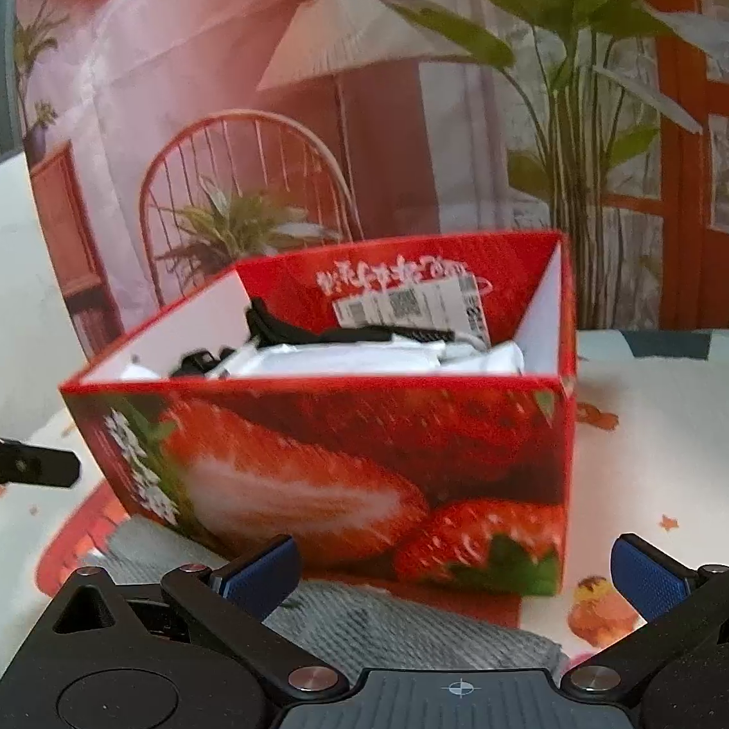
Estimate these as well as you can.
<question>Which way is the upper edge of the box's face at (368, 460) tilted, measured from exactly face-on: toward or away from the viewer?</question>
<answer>Toward the viewer</answer>
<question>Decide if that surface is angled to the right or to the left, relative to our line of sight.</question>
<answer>To the left</answer>
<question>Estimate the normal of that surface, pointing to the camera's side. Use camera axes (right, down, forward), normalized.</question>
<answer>[-0.36, 0.48, -0.80]</answer>
